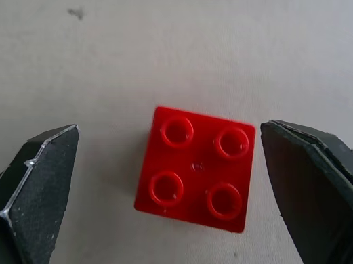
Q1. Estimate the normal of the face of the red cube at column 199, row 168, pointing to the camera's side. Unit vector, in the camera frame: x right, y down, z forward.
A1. (0.01, -0.17, -0.98)

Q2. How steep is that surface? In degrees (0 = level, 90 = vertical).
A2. 5 degrees.

